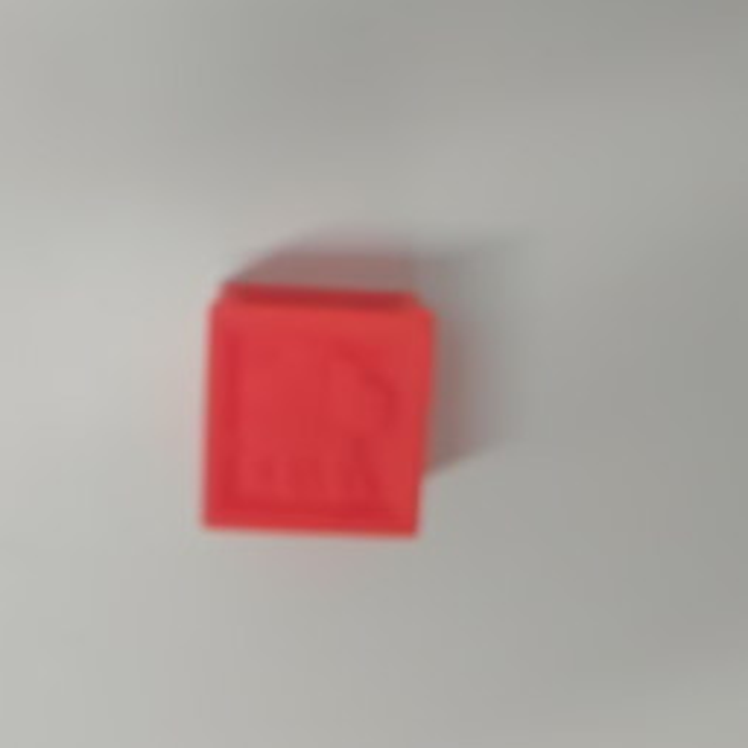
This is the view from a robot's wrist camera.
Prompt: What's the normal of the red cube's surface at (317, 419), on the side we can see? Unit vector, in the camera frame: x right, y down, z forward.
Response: (0.05, 0.10, -0.99)

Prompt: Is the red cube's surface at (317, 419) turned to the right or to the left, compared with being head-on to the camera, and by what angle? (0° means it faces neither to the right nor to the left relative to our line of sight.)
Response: to the right by 1 deg

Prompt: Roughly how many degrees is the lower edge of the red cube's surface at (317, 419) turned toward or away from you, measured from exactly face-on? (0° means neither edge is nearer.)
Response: away from me by 8 deg

